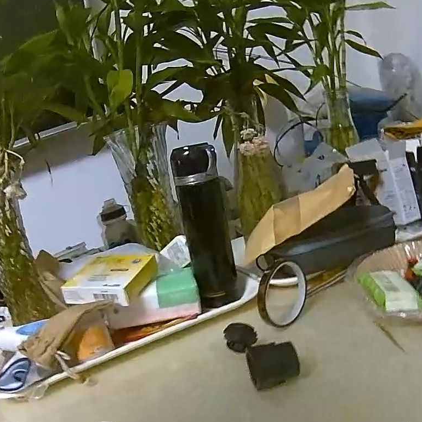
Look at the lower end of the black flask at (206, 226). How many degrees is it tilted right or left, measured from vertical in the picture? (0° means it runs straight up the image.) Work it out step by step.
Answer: Ends: lower (222, 309); upper (191, 144)
Result: Right by 11 deg
